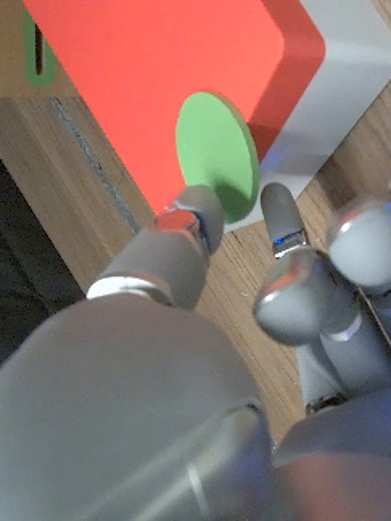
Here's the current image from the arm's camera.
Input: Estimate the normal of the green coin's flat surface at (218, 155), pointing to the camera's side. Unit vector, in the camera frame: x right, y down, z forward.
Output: (-0.82, 0.25, -0.51)
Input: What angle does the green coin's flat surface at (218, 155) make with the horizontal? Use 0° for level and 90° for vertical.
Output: 5 degrees
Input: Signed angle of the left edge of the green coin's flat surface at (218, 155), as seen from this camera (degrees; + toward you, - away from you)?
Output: -53
